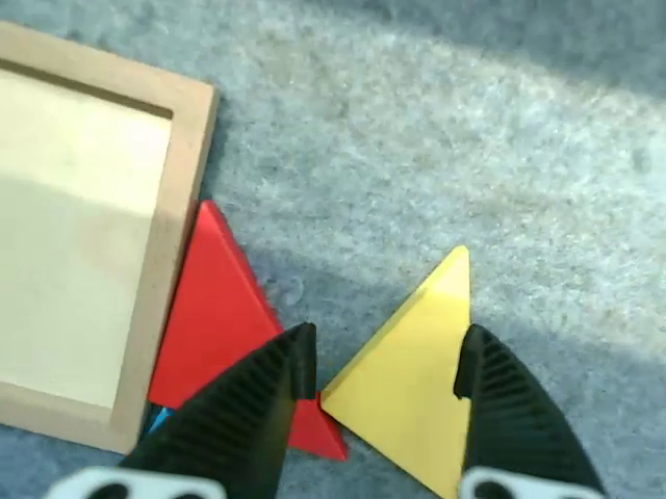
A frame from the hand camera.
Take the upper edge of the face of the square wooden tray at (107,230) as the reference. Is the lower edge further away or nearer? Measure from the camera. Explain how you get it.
Normal (right, down, forward): [-0.13, 0.19, -0.97]
Result: Further away.
